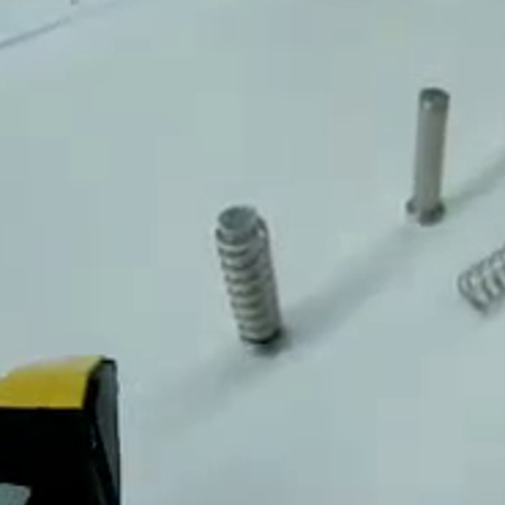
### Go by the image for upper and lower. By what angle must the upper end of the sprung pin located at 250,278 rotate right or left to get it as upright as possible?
Turn it left by 1°

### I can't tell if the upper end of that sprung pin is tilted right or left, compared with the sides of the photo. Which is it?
Left

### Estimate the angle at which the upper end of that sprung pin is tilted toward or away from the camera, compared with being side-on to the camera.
Toward by 50°

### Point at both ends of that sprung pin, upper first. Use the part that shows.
236,205 and 265,350

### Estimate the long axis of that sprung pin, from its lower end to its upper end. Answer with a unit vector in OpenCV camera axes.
x=-0.11, y=-0.68, z=-0.72

